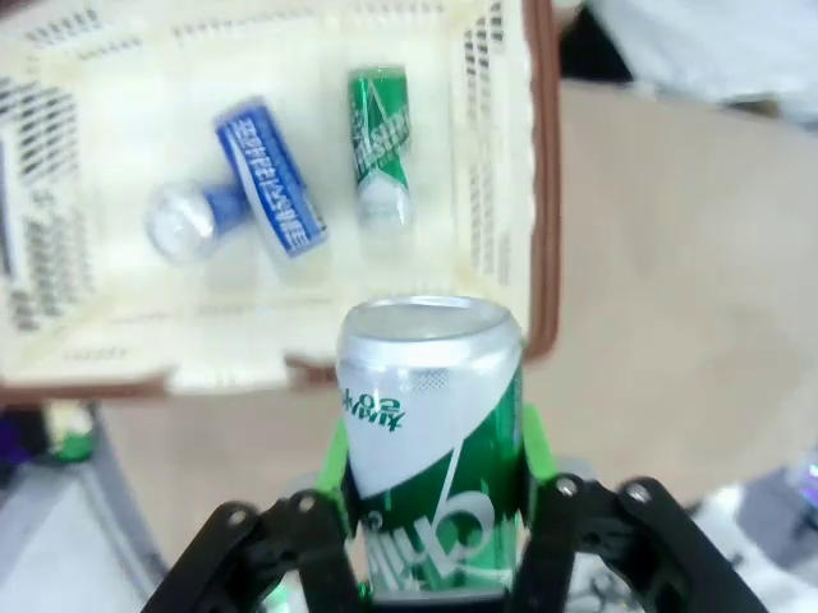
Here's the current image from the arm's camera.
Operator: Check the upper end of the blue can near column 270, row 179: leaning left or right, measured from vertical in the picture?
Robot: Left
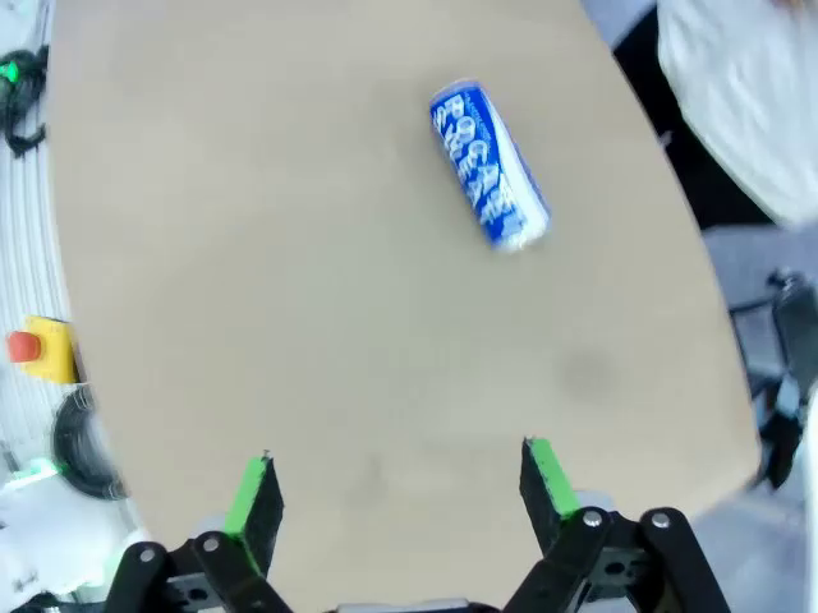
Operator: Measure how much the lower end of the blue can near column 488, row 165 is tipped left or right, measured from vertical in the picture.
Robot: 26 degrees right
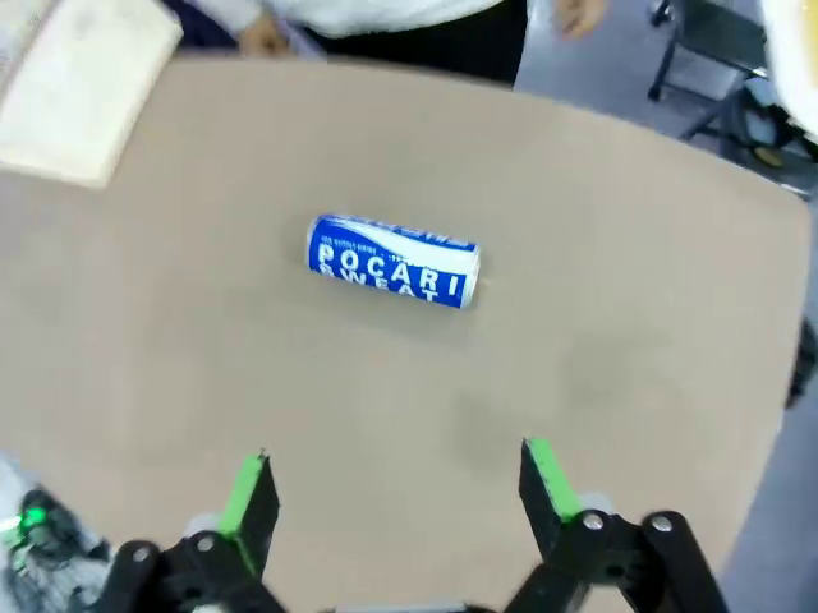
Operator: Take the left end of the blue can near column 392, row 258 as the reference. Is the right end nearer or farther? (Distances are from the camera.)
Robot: Nearer
